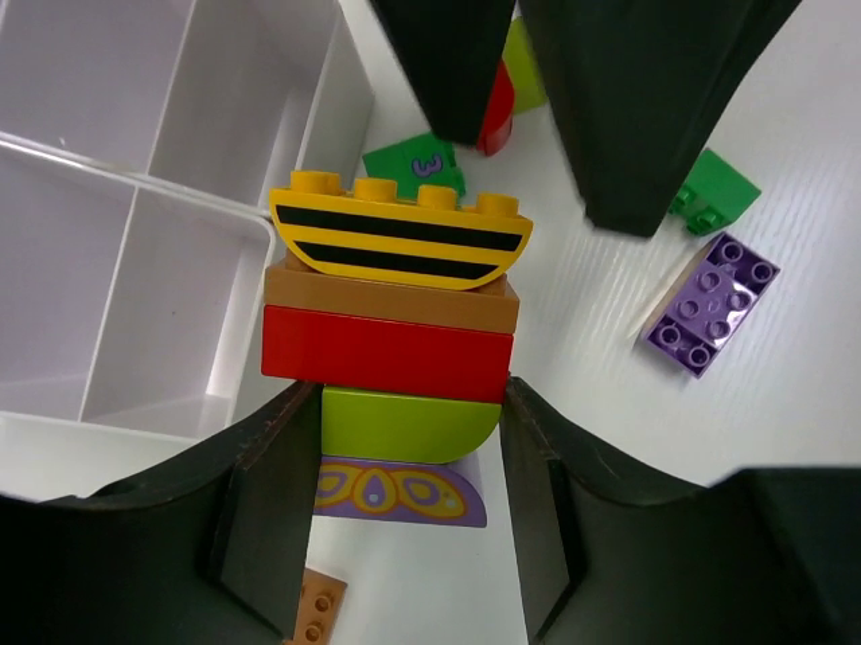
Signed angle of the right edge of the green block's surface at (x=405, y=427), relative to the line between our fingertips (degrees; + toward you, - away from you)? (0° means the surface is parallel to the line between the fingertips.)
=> 0
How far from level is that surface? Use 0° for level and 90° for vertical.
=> 20 deg
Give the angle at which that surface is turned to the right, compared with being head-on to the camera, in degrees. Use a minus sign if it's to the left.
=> -3
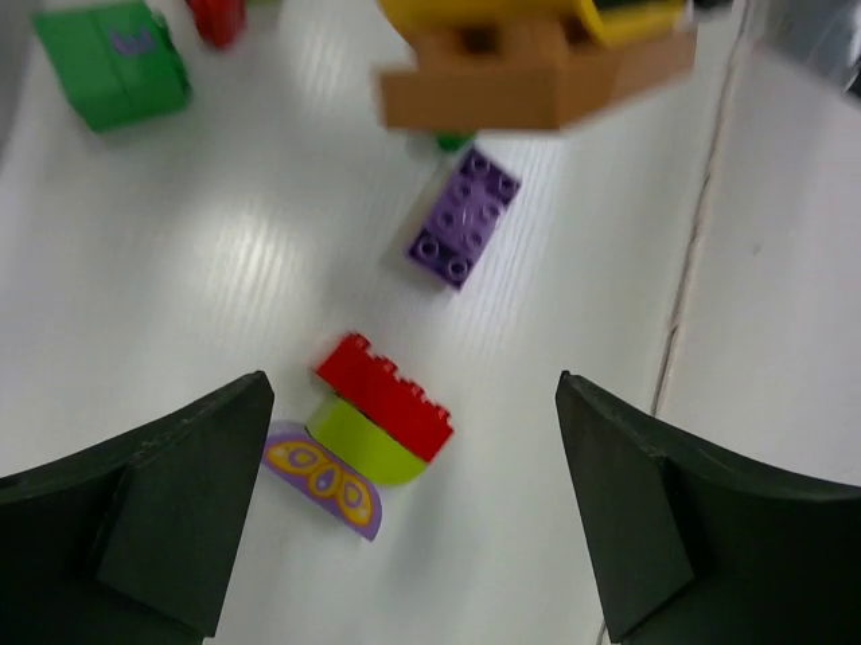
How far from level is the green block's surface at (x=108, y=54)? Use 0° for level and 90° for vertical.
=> 2 deg
